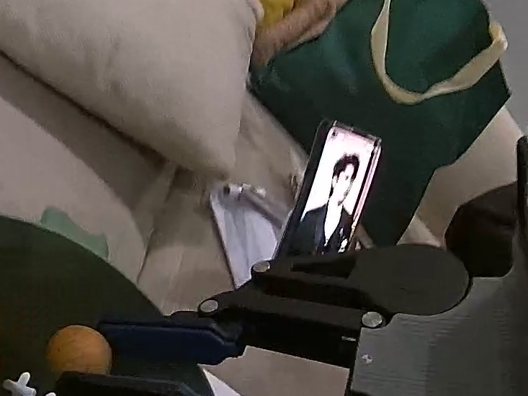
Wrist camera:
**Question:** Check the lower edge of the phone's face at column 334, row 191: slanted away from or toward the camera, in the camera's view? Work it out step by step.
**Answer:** Normal (right, down, forward): [0.58, 0.33, -0.75]
Result: away

